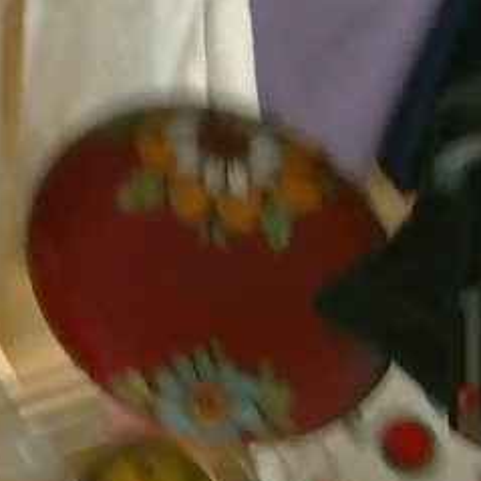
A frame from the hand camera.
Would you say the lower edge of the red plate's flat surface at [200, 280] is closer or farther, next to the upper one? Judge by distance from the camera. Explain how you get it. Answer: Normal (right, down, forward): [-0.32, 0.41, -0.85]
Result: farther
